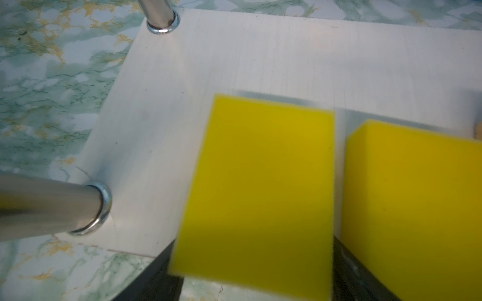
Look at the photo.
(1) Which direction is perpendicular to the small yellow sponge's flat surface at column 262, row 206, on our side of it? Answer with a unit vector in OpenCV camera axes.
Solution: (-0.09, -0.30, -0.95)
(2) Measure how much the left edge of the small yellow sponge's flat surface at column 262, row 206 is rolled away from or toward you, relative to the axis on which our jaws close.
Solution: 1° away from me.
